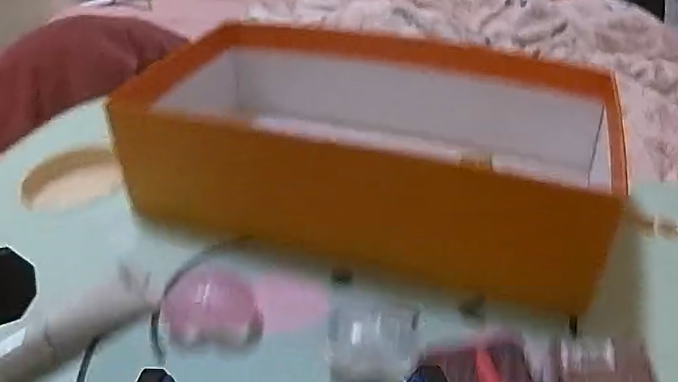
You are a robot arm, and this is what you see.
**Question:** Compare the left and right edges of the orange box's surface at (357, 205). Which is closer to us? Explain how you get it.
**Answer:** Normal (right, down, forward): [-0.36, 0.55, -0.75]
Result: The right edge

